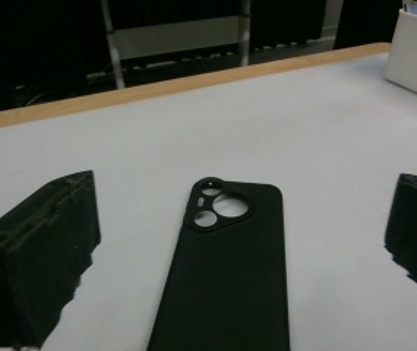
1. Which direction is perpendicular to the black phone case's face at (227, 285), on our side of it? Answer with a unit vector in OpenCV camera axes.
(-0.01, -0.78, -0.62)
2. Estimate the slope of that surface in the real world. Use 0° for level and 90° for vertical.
1°.
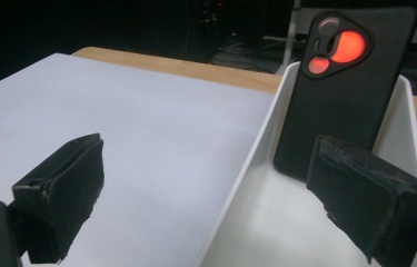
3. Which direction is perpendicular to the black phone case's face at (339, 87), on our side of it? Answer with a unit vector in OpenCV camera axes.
(-0.43, 0.07, -0.90)
